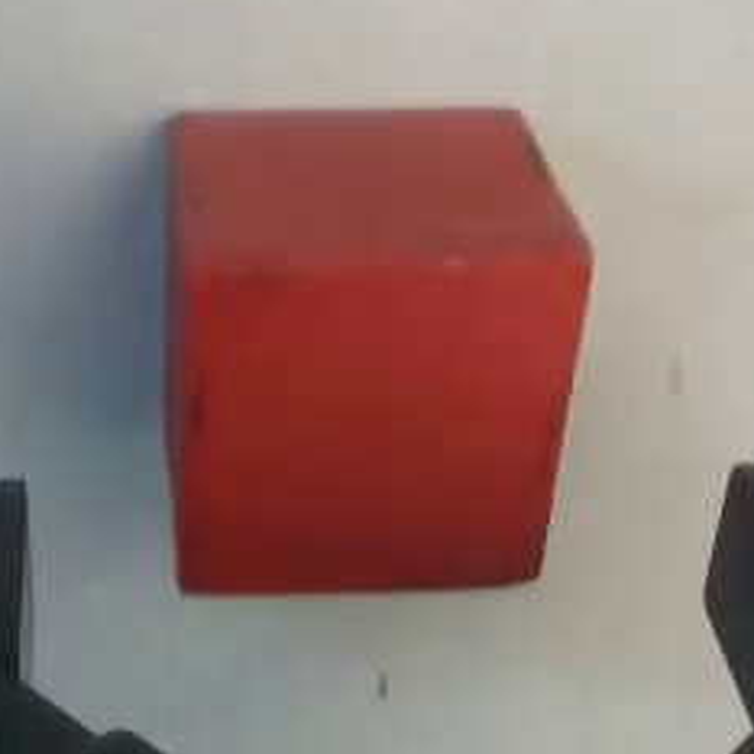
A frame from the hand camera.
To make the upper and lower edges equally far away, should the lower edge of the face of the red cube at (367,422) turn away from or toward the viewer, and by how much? Turn it 29° toward the viewer.
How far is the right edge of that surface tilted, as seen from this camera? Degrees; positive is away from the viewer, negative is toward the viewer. 7
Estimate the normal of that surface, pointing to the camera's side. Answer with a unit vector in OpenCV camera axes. [0.11, 0.47, -0.88]
